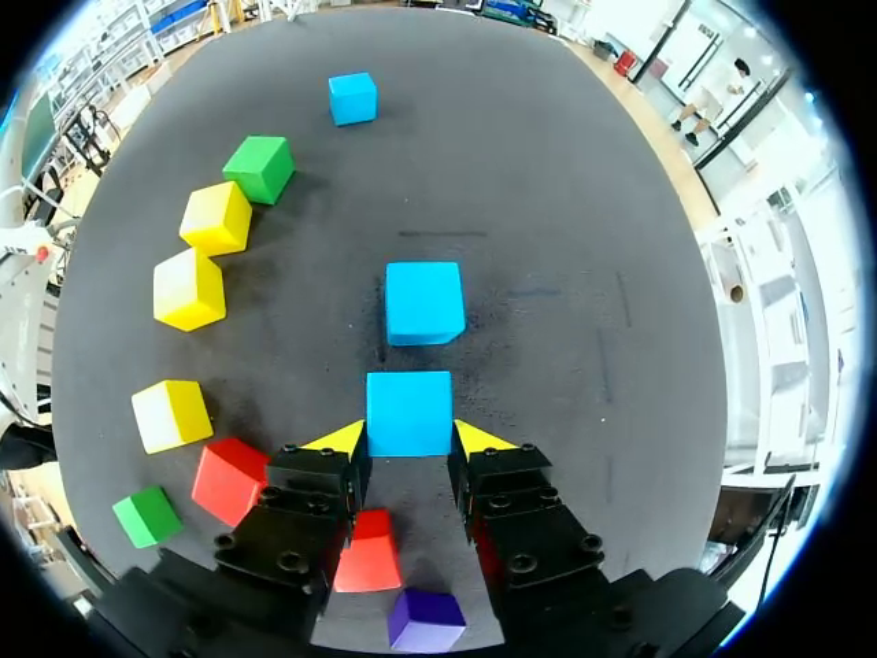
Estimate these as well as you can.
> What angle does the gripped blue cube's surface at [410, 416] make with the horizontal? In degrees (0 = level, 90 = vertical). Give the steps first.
Normal (right, down, forward): x=0.12, y=-0.23, z=-0.97
Up: x=0.17, y=-0.21, z=-0.96
Result: 3°
